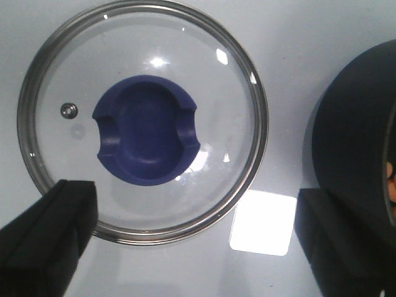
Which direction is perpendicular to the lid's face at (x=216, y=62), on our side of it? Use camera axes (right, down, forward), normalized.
[0.13, 0.13, -0.98]

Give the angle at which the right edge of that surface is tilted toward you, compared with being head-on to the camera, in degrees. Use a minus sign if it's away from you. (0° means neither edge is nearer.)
-11

